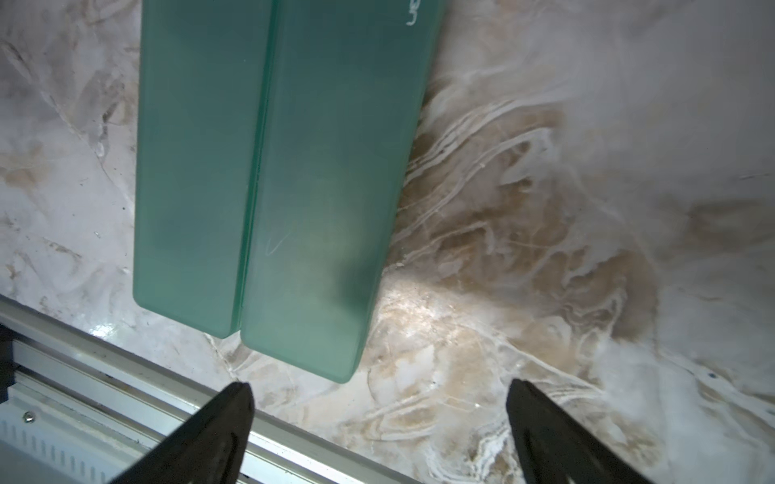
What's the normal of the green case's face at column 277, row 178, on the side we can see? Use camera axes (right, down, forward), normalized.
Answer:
x=-0.16, y=0.19, z=-0.97
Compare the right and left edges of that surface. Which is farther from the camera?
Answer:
left
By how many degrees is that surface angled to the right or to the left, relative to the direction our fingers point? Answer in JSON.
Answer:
{"direction": "left", "degrees": 11}
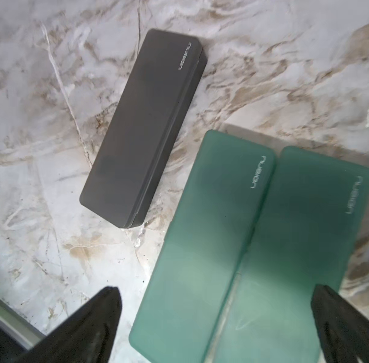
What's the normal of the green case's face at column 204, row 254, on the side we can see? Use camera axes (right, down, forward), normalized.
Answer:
x=-0.43, y=-0.15, z=-0.89
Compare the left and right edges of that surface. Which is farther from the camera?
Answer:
left
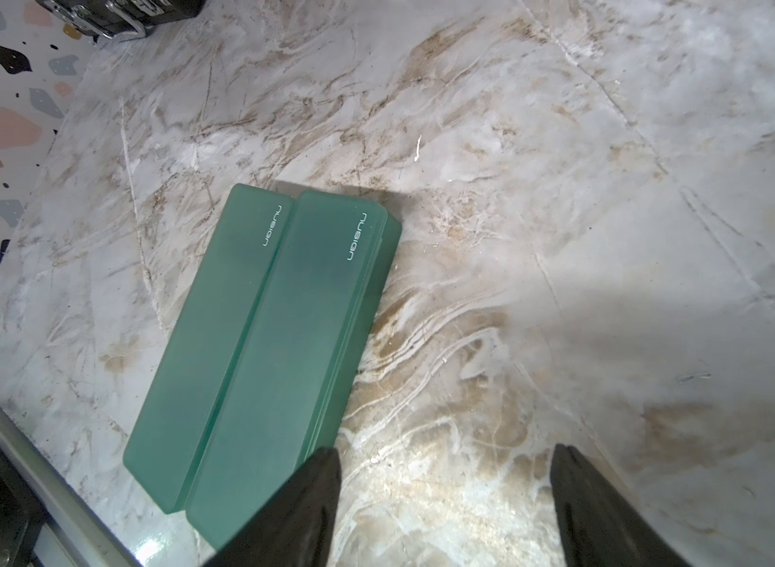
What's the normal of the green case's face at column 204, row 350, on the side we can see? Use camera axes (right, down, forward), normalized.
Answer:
x=-0.52, y=-0.23, z=-0.82
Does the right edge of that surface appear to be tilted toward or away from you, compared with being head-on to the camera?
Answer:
toward
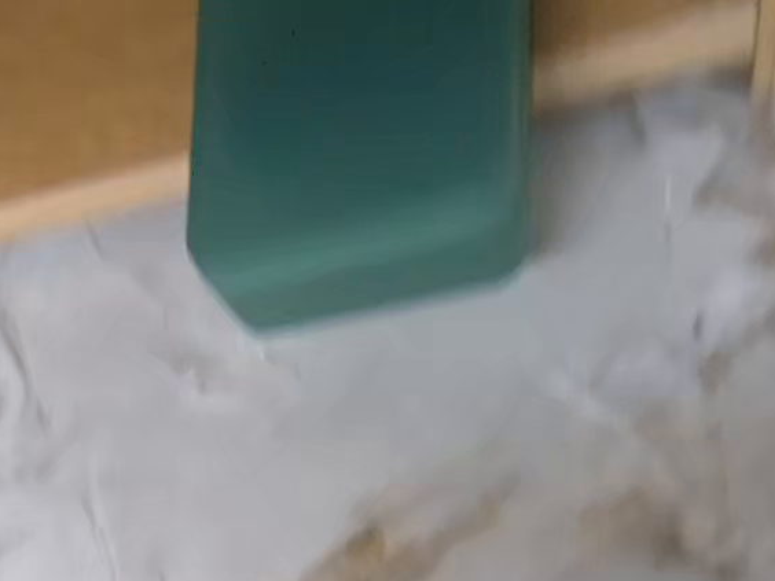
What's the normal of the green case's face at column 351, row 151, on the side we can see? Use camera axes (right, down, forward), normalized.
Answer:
x=-0.31, y=-0.53, z=-0.79
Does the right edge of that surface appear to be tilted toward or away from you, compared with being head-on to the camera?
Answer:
toward
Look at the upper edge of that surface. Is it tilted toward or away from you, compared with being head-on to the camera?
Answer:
away
